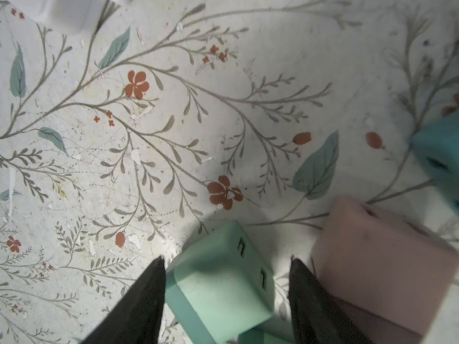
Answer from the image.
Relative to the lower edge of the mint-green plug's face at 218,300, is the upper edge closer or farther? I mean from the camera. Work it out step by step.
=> Normal (right, down, forward): (-0.13, 0.26, -0.96)
Result: Closer
